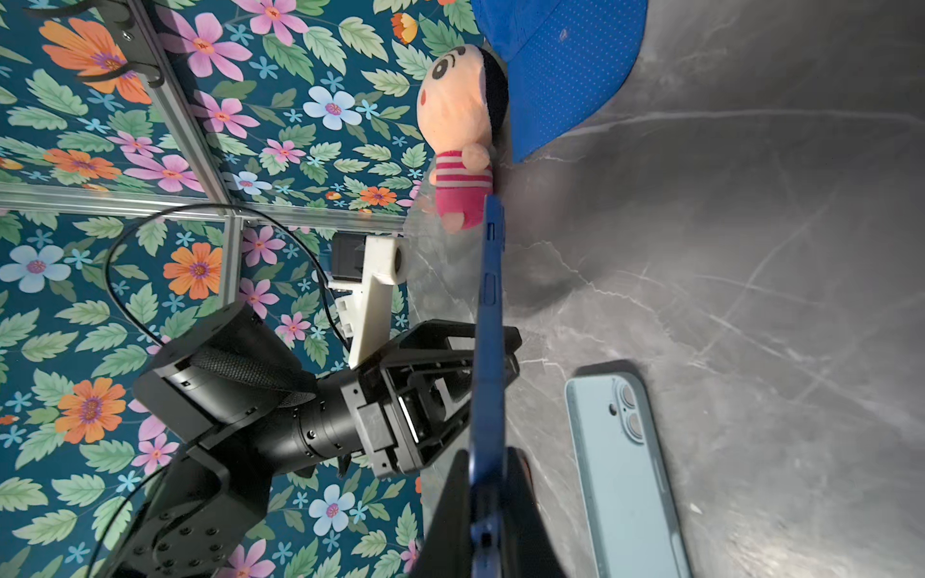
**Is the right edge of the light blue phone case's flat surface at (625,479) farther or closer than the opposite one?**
closer

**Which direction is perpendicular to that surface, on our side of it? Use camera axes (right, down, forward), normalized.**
x=-0.92, y=0.02, z=-0.38

